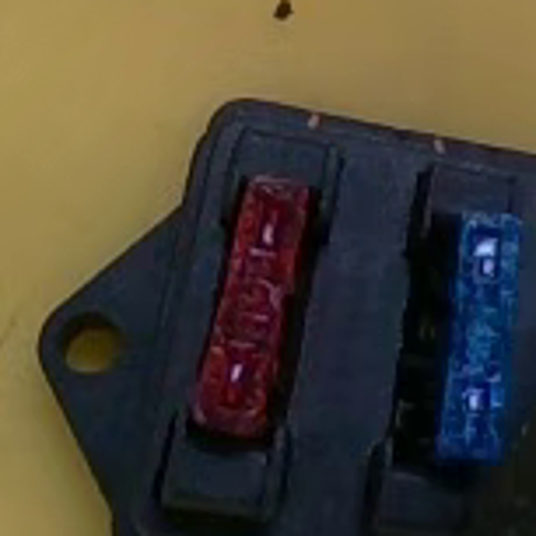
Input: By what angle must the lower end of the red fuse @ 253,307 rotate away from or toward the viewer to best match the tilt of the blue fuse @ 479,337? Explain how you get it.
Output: Ends: lower 226,437; upper 280,180
Axis, upper to lower (right, down, forward): (-0.19, 0.96, -0.22)
Other ends: lower 465,463; upper 493,213
Other axis, upper to lower: (-0.16, 0.94, -0.30)
Result: Turn it 4° toward the viewer
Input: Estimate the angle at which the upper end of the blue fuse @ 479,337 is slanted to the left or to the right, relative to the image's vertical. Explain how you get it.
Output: Ends: upper 493,213; lower 465,463
Result: 6° to the right
